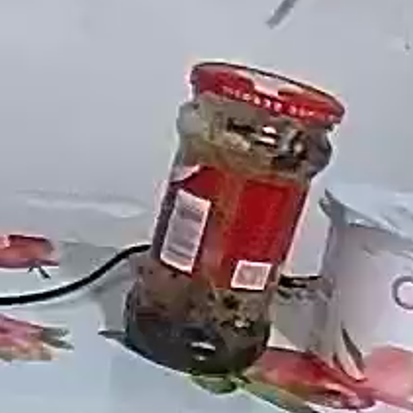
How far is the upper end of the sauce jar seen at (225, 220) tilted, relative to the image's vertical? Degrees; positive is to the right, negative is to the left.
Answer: 16
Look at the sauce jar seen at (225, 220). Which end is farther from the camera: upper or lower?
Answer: lower
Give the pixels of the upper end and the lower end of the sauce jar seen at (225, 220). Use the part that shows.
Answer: (268, 72) and (183, 370)
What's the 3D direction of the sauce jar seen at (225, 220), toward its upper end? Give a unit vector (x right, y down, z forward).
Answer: x=0.25, y=-0.94, z=-0.25
